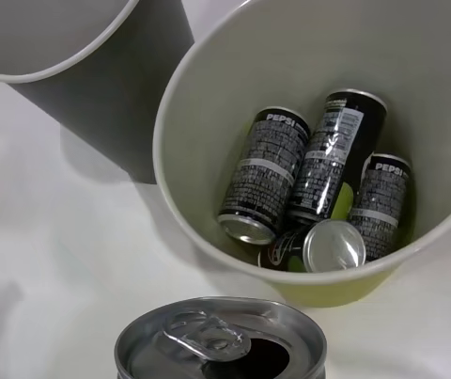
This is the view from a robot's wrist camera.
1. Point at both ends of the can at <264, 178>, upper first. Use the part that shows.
<288, 109> and <242, 240>
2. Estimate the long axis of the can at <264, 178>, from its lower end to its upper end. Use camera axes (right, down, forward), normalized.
(0.32, -0.85, 0.42)
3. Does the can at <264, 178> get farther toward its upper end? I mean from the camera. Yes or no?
yes
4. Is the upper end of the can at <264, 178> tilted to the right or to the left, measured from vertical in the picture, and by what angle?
to the right by 19°
